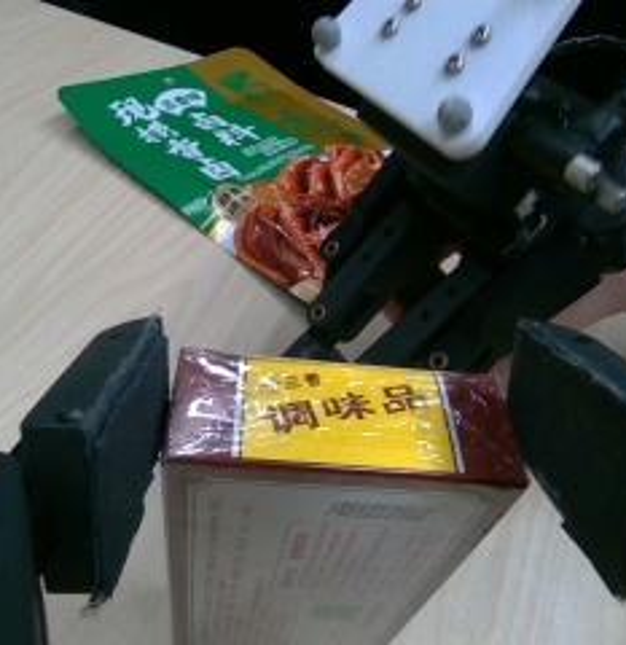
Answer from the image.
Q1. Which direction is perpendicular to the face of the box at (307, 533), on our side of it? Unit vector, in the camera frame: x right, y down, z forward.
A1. x=0.04, y=0.69, z=-0.72

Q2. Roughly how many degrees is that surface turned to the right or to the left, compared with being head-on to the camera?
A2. to the right by 4°

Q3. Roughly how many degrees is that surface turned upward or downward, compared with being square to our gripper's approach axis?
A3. downward by 26°

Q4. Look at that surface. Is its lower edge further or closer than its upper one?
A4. further

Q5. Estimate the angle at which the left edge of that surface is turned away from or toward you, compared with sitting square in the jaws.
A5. 0°

